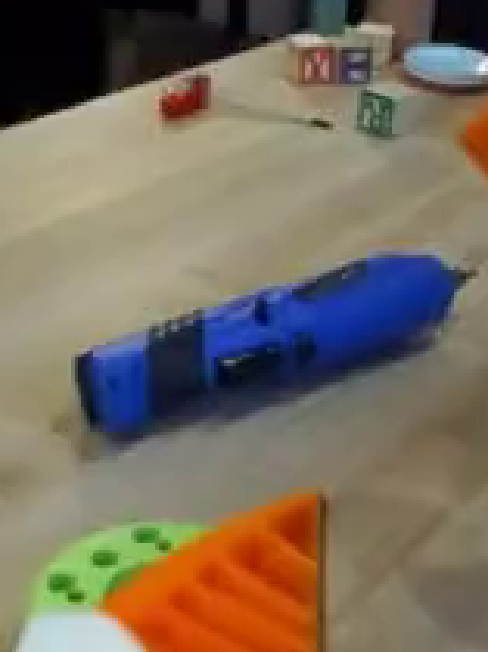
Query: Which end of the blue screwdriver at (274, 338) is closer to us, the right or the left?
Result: Left.
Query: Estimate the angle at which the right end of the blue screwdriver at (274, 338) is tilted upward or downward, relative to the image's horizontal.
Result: 17 degrees up.
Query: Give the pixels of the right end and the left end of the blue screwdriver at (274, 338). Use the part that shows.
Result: (468, 278) and (79, 398)
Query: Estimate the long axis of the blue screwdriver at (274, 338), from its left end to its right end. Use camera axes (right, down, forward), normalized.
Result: [0.86, -0.26, 0.44]
